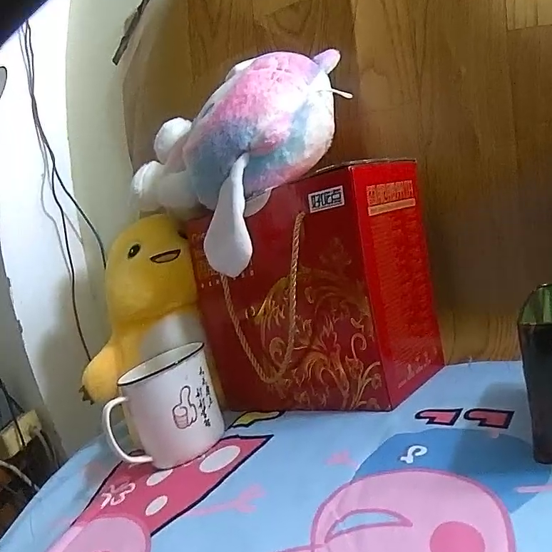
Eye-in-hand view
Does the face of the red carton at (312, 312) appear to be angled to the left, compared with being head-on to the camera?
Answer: Yes.
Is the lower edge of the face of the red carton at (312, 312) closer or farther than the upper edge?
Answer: Farther.
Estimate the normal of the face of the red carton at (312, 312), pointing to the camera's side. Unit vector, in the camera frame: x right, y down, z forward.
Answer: (-0.65, 0.23, -0.72)
